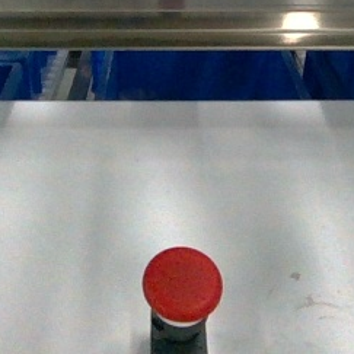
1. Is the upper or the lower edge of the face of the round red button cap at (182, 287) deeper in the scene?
Upper
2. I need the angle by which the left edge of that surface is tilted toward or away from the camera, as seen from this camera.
1° toward
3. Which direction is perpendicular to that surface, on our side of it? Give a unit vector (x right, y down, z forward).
[0.00, -0.60, -0.80]
